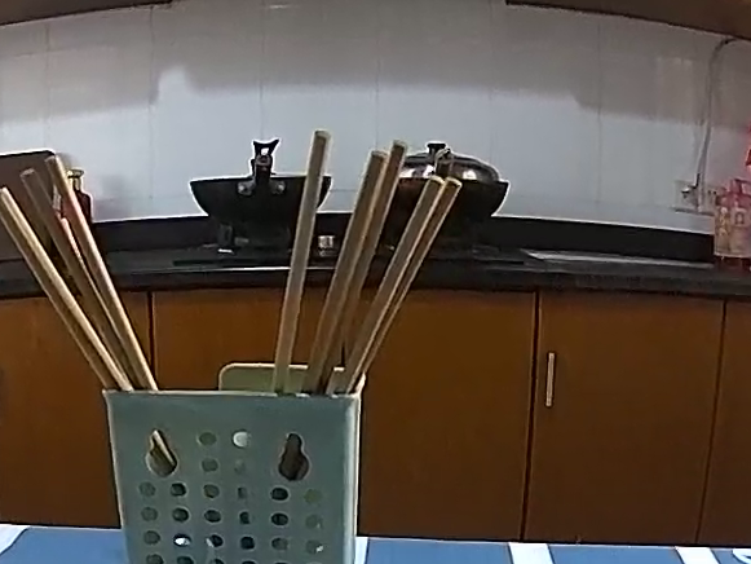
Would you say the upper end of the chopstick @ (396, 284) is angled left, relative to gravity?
No
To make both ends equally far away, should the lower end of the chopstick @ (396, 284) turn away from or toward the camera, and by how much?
Turn it toward the camera by 23 deg
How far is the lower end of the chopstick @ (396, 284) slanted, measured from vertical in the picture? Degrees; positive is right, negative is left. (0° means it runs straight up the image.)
-26
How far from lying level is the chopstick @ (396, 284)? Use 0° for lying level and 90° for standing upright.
61 deg
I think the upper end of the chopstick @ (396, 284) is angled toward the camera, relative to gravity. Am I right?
Yes
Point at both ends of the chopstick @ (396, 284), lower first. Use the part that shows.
(344, 394) and (449, 174)
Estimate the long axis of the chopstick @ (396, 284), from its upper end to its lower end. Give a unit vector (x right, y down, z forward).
(-0.38, 0.84, 0.39)
